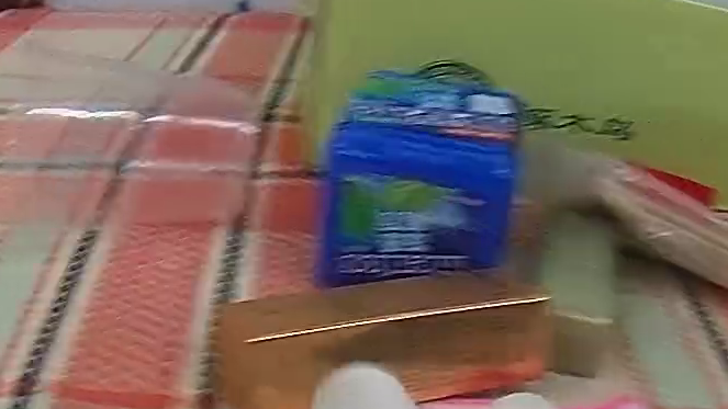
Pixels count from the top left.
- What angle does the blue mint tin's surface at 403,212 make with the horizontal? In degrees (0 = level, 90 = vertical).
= 89 degrees.
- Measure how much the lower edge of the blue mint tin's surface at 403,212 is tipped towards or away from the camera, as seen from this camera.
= 28 degrees away.
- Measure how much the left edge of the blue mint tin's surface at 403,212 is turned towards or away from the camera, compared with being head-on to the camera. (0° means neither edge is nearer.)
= 10 degrees away.
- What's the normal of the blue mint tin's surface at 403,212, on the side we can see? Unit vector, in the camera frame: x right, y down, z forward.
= (-0.20, 0.46, -0.87)
